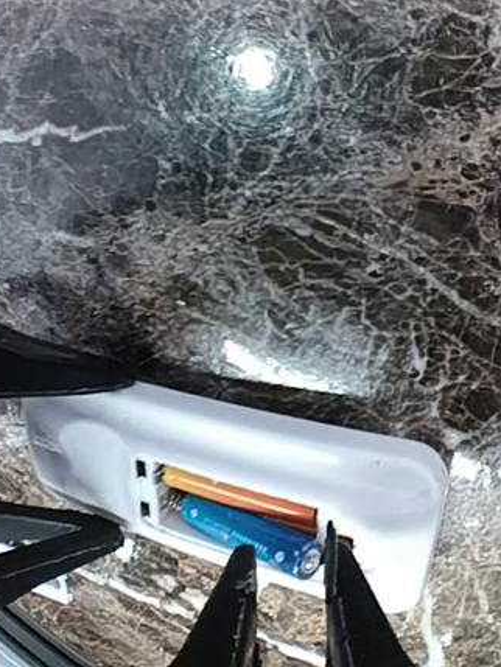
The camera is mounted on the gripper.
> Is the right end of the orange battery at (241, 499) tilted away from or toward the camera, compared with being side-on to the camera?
toward
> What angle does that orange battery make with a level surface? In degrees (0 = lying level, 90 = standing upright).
0°
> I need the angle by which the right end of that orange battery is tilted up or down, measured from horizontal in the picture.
down by 16°
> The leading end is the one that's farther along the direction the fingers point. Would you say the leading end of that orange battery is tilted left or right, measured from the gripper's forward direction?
left
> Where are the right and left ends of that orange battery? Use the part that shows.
(319, 520) and (163, 474)
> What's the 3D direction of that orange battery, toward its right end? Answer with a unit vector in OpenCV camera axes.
[0.90, 0.16, -0.40]
